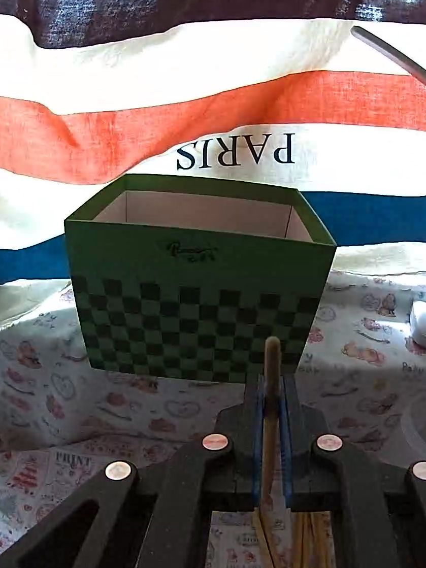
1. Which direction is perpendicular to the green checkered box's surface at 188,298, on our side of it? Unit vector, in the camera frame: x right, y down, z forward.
(-0.05, 0.53, -0.84)
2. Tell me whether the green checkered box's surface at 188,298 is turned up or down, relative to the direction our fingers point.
down
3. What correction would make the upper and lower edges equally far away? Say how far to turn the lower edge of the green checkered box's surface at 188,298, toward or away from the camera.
turn it 35 deg toward the camera
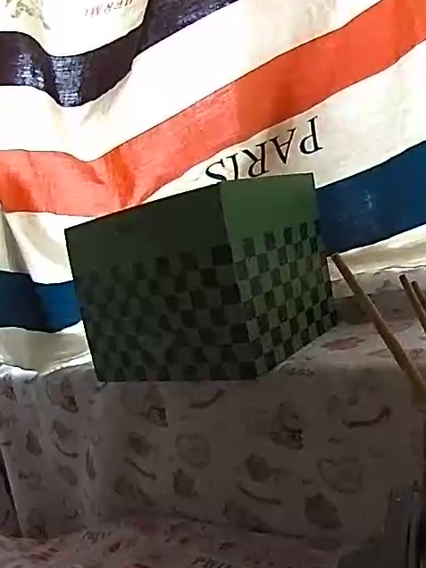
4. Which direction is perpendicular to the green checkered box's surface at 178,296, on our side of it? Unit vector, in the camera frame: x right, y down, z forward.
(-0.59, 0.23, -0.77)
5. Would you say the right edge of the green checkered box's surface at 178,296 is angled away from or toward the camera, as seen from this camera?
toward the camera
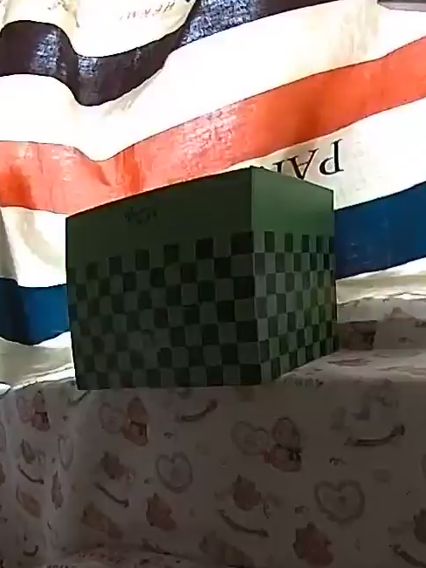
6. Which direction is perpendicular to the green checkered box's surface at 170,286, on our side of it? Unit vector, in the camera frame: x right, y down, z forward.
(-0.56, 0.05, -0.83)
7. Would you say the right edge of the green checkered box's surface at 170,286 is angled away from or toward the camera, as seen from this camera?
toward the camera
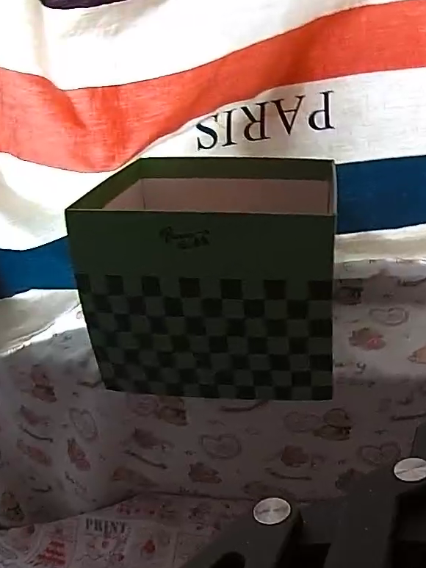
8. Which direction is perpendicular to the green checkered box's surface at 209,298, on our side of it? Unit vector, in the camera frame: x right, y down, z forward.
(-0.22, 0.47, -0.85)
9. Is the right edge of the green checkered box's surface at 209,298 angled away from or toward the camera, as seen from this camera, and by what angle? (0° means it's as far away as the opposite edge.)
15 deg toward the camera
